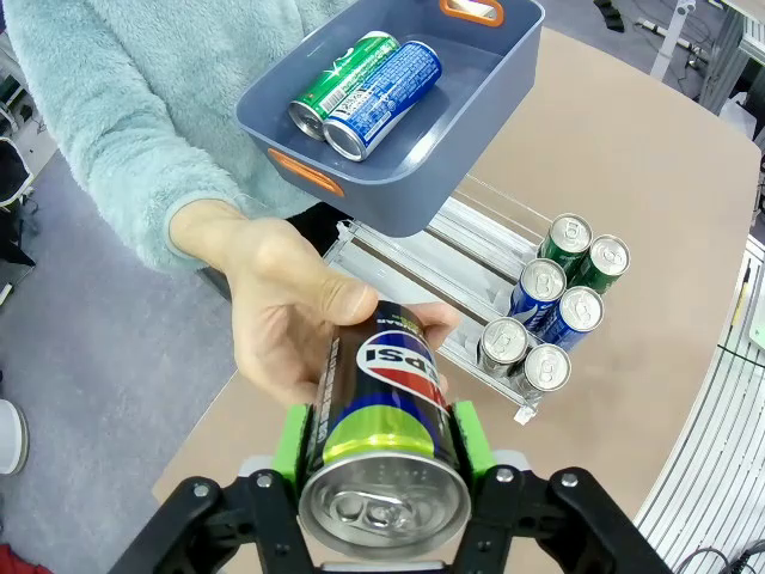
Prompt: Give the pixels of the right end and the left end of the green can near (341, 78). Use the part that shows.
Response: (389, 33) and (295, 124)

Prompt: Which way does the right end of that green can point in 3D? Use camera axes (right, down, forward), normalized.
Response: x=0.57, y=-0.79, z=0.20

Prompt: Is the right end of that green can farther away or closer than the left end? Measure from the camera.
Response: farther away

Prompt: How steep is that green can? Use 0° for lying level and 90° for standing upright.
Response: 1°

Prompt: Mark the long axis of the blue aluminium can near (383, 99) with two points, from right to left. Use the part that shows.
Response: (434, 51) and (334, 148)

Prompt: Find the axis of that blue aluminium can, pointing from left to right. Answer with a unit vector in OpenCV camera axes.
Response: x=0.60, y=-0.77, z=0.21

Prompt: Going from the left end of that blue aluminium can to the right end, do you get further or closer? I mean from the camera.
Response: further

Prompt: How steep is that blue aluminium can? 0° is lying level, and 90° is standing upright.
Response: 1°

